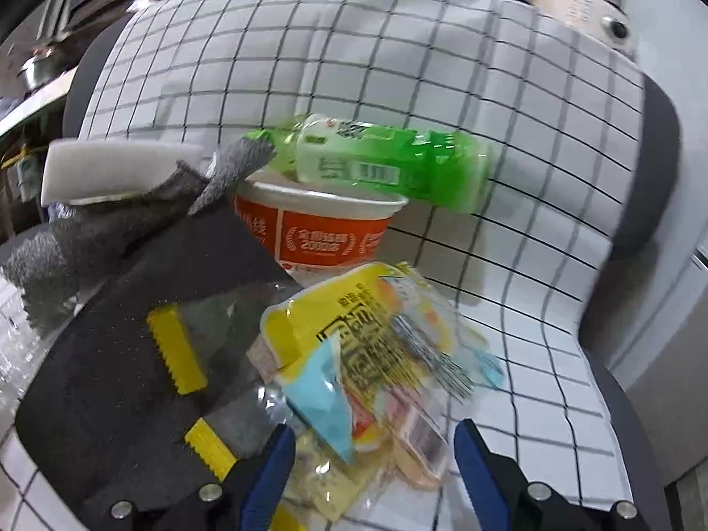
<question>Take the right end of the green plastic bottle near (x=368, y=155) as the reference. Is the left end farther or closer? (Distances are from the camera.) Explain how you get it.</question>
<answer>Ends: left (x=248, y=147); right (x=486, y=182)
Axis, right to left (right, down, forward): x=-0.95, y=-0.22, z=0.21
Result: Farther</answer>
